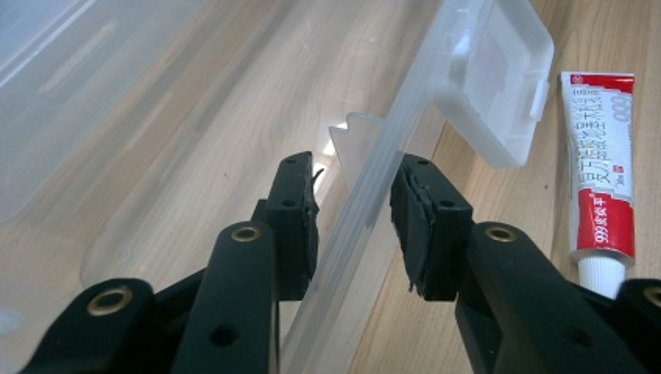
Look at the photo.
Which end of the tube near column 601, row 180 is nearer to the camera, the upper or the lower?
lower
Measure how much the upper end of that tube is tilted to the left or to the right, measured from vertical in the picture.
2 degrees left
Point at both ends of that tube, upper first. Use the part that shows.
column 596, row 65 and column 606, row 296
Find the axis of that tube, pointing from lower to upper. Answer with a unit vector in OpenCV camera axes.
[0.34, -0.81, 0.47]
